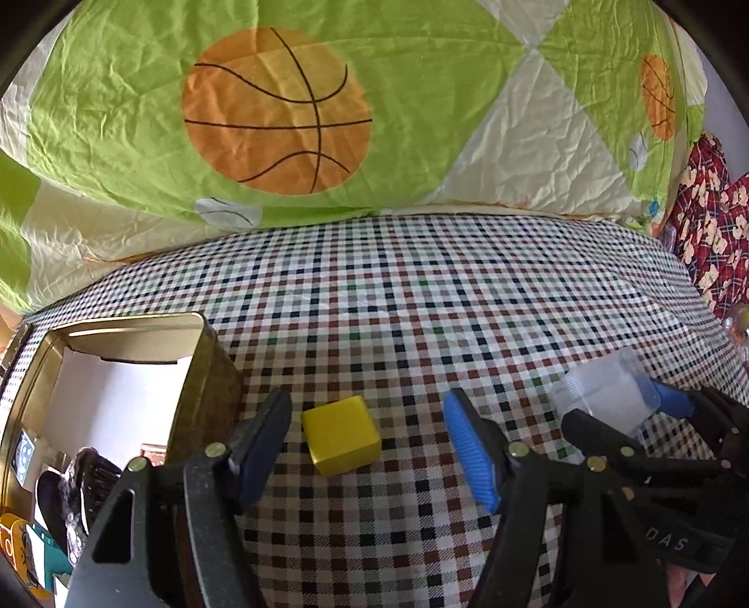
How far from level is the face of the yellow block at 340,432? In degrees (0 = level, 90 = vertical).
2°
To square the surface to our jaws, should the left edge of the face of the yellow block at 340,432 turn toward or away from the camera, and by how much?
Turn it 4° toward the camera
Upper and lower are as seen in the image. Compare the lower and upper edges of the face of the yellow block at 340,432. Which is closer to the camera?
The lower edge
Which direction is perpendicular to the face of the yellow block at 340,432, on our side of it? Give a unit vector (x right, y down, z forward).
(-0.03, -0.73, -0.69)
